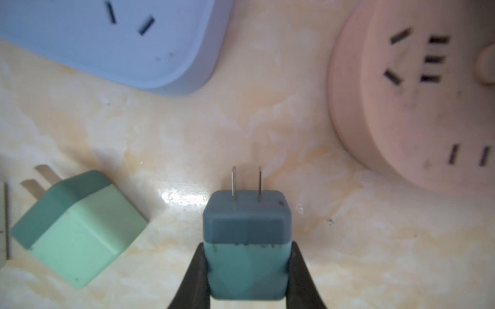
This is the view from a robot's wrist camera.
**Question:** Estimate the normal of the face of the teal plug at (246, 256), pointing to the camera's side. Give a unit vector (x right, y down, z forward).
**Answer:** x=-0.02, y=0.17, z=-0.98

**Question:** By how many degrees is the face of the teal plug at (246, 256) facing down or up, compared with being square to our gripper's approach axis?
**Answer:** 17° up

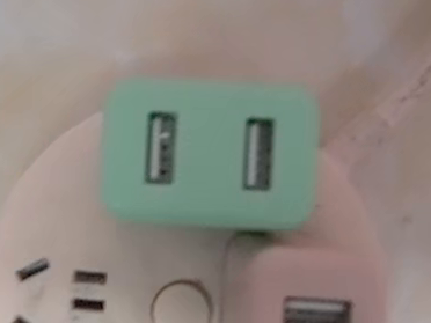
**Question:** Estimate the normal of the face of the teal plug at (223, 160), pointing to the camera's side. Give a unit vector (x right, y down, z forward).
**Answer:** x=0.11, y=-0.05, z=-0.99

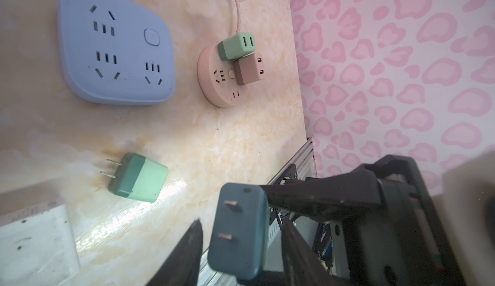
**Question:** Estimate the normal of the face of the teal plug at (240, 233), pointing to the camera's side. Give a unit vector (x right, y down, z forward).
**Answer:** x=-0.18, y=-0.49, z=-0.85

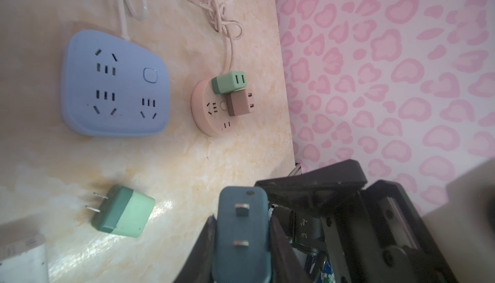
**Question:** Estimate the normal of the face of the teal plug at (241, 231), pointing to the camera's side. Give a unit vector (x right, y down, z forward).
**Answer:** x=0.01, y=-0.56, z=-0.83

